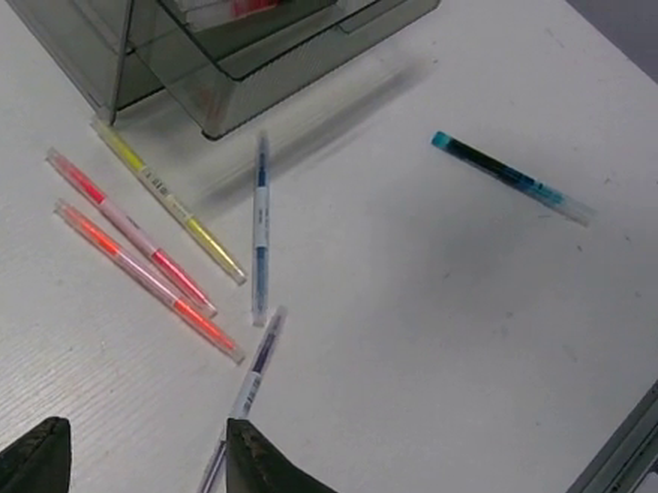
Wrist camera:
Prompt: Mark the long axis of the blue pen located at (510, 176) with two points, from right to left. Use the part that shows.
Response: (592, 219) and (433, 137)

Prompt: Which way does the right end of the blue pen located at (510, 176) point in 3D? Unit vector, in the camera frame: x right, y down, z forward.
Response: x=0.87, y=0.45, z=0.20

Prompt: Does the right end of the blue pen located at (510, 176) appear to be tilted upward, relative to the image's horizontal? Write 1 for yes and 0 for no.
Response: 0

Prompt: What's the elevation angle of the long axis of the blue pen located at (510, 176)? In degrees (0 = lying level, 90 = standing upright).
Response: 1°.

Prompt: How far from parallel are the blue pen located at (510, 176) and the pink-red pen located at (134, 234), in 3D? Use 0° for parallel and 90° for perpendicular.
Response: 21°.

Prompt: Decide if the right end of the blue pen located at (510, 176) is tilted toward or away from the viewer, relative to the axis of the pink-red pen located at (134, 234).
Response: Away.

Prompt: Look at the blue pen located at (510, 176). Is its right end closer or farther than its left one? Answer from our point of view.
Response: Farther.

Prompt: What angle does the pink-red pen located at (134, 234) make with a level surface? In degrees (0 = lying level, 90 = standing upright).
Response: 0°.

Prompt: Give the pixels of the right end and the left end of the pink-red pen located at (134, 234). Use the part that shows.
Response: (215, 313) and (48, 150)

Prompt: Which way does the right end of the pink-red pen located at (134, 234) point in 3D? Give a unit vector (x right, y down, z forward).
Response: x=0.72, y=0.69, z=-0.04

